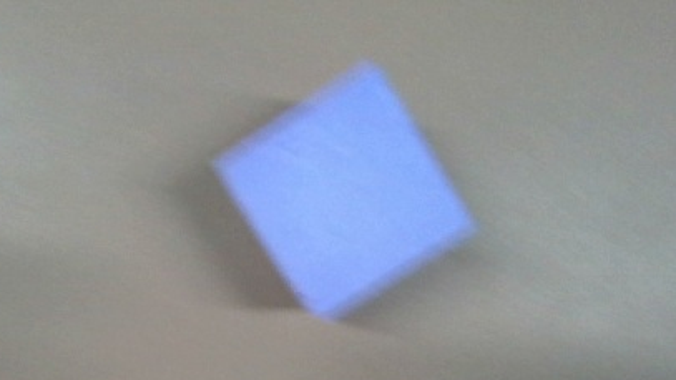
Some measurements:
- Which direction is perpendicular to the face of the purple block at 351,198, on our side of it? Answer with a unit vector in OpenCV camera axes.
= [0.09, -0.13, -0.99]
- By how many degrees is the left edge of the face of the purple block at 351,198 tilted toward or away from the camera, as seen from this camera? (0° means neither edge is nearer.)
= Toward by 6 degrees
